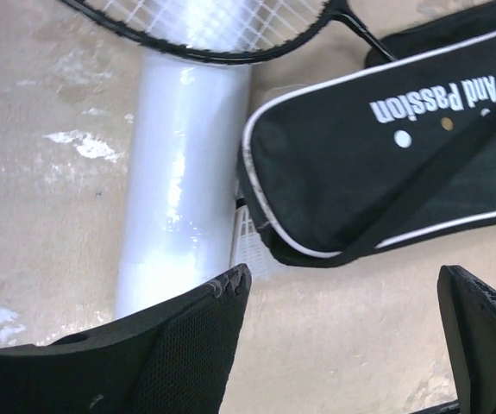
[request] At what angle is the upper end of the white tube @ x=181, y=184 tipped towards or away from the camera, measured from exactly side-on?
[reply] Towards by 6 degrees
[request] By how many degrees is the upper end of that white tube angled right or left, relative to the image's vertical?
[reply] Right by 4 degrees
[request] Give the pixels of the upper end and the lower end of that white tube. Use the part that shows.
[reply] x=192, y=50 and x=171, y=316
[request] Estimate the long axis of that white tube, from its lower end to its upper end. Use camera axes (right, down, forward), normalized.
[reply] [0.09, -0.99, -0.13]
